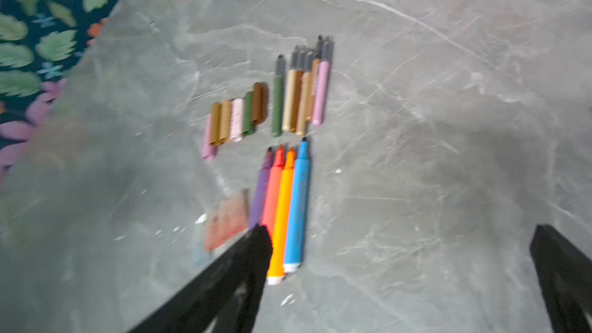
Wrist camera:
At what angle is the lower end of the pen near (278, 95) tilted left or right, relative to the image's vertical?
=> 2° left
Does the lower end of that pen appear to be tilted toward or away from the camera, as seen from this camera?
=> Toward the camera
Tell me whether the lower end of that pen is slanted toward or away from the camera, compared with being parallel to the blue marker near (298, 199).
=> Toward the camera
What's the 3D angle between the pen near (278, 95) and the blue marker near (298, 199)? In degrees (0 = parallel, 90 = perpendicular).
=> 11°
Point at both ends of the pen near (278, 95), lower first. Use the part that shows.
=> (276, 137) and (280, 54)
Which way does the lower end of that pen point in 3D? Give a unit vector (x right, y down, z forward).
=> (0.04, 0.92, -0.39)
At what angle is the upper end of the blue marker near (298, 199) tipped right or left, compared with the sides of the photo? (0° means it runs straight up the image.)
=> 6° right
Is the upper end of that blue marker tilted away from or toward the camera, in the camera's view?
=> Away from the camera
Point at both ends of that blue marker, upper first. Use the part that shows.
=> (305, 137) and (291, 272)
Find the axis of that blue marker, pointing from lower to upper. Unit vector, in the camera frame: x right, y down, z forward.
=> (0.07, -0.97, 0.24)
